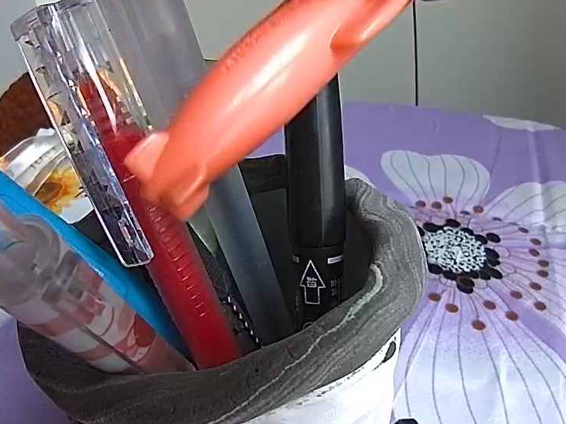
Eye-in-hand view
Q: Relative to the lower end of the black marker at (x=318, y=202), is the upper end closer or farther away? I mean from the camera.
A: Closer
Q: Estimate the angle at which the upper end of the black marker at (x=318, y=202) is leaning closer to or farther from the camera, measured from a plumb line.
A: Farther by 20°
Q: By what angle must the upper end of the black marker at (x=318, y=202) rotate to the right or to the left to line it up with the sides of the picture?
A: Turn it right by 1°
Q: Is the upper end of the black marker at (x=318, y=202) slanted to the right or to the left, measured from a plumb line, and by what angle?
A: Right by 3°
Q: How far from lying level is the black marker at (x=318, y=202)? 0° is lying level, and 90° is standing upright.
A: 69°
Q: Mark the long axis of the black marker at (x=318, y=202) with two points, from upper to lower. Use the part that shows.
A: (x=313, y=76) and (x=319, y=328)
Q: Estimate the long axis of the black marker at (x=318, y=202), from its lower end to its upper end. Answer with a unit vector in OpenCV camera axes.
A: (-0.04, -0.98, -0.19)
